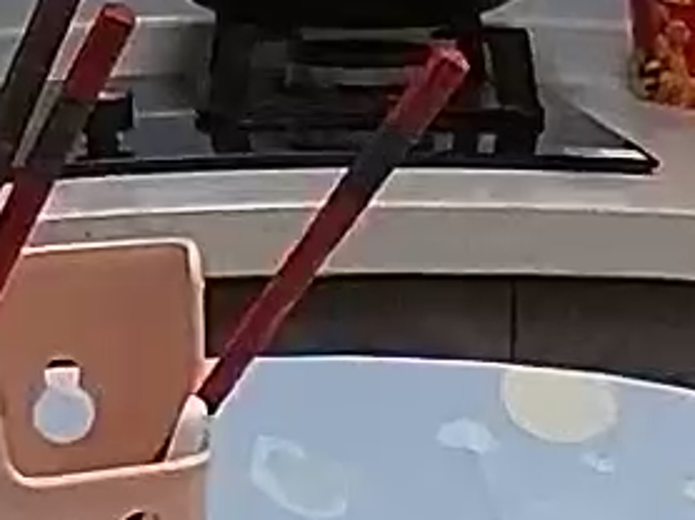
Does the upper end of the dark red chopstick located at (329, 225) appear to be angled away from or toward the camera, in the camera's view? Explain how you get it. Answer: Ends: upper (461, 50); lower (201, 404)
Axis, lower to upper (right, down, forward): [0.54, -0.74, -0.40]
Result: toward the camera
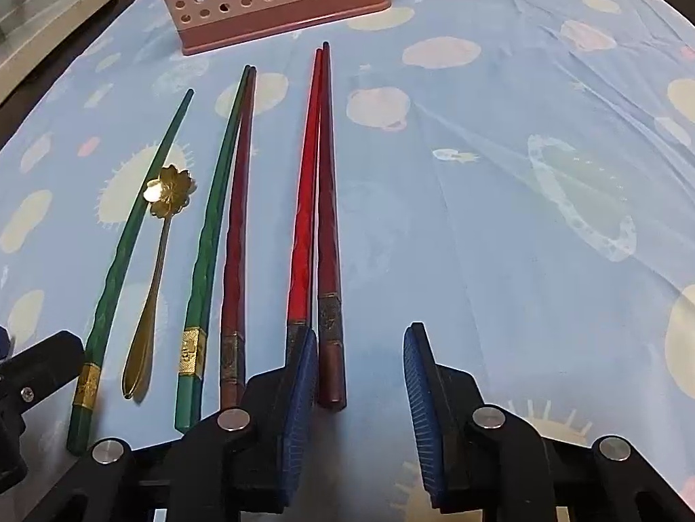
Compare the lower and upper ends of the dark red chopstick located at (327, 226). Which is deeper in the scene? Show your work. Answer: Ends: upper (325, 42); lower (334, 410)
Axis, lower to upper (right, down, forward): [-0.05, -0.81, 0.59]
Result: the upper end
